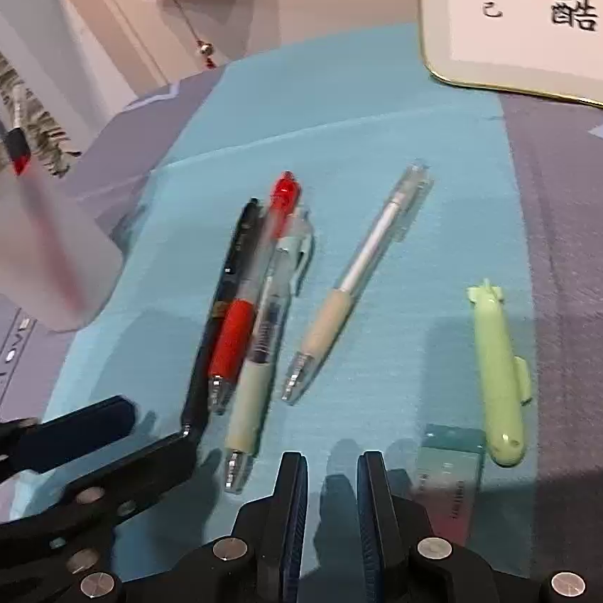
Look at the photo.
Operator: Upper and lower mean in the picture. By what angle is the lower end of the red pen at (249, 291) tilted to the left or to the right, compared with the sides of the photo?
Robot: 19° left.
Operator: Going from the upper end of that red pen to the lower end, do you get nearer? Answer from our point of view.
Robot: Yes.
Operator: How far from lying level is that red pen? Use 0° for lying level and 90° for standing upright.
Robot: 2°.
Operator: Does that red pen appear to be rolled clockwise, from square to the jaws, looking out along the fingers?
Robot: Yes.
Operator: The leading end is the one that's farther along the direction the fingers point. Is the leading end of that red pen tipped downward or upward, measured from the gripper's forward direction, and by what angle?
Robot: 48° up.
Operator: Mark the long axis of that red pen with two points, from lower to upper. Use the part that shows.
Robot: (211, 411) and (293, 173)
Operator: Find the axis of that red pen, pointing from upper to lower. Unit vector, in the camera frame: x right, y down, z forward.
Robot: [-0.22, 0.82, -0.53]
